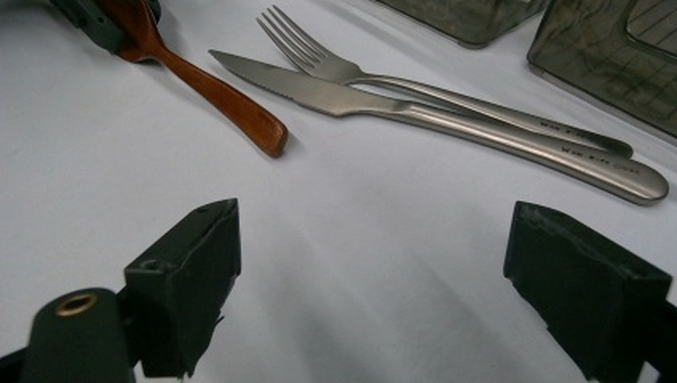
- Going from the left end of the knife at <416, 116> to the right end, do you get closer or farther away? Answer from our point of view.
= Closer
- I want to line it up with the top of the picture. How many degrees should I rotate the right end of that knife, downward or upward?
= Turn it upward by 15 deg
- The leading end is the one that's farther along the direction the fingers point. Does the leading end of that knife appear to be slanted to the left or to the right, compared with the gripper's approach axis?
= To the left
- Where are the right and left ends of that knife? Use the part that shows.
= <671, 184> and <208, 62>
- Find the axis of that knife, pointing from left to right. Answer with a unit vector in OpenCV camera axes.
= [0.90, 0.32, -0.31]
